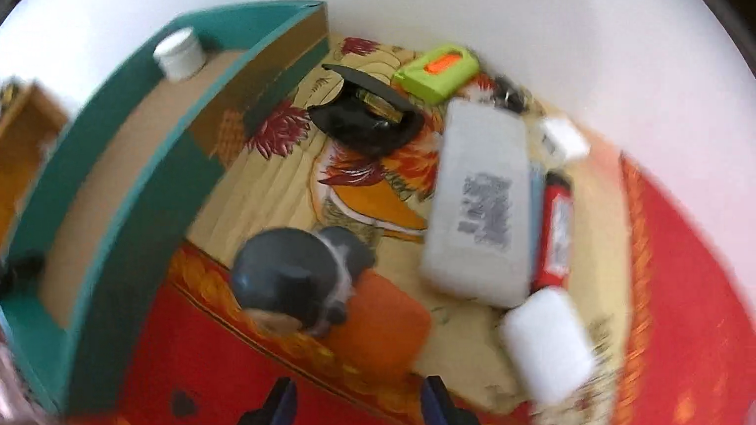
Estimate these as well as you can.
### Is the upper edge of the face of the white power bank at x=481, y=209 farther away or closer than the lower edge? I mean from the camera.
Farther away.

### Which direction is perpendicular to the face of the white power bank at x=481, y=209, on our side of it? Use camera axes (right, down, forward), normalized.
x=0.03, y=-0.50, z=-0.86

